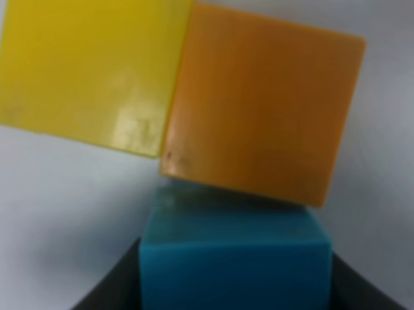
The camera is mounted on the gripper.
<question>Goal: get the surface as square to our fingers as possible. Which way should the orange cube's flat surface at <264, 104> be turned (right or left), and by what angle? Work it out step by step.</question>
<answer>Normal (right, down, forward): x=0.00, y=0.16, z=-0.99
Fingers: x=-0.03, y=-0.38, z=0.92
Result: turn it right by 2°</answer>
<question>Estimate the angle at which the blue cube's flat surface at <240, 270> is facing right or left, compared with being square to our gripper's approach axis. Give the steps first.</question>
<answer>Normal (right, down, forward): x=0.03, y=0.16, z=-0.99
Fingers: x=-0.03, y=-0.38, z=0.92
Result: 0°</answer>
